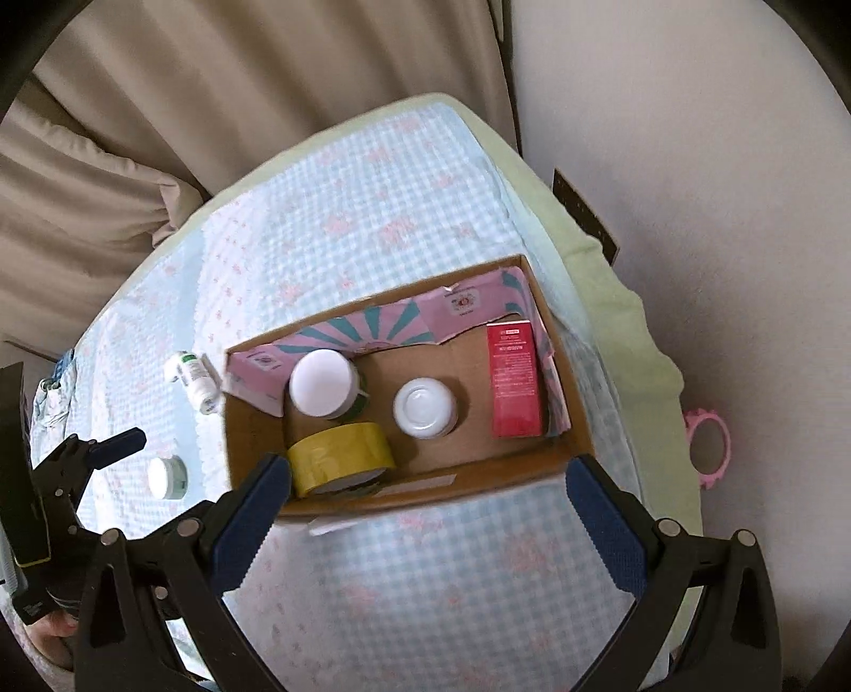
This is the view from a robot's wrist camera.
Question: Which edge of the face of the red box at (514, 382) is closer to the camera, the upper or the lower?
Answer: The lower edge.

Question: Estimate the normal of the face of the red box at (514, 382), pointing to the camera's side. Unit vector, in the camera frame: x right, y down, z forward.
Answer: [-0.25, -0.33, -0.91]

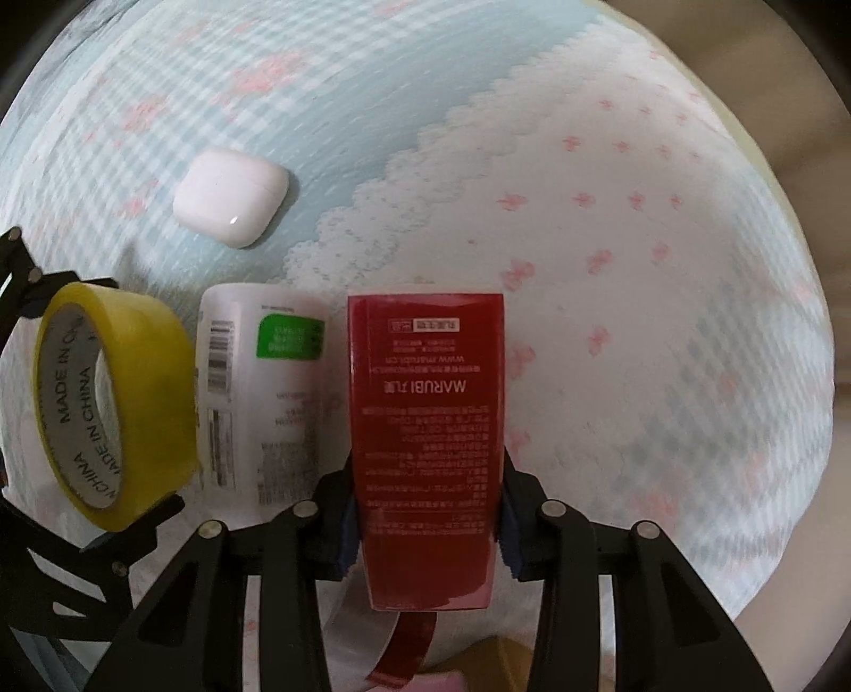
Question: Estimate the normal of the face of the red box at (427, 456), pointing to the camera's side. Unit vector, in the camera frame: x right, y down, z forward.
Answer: [-0.01, 0.00, -1.00]

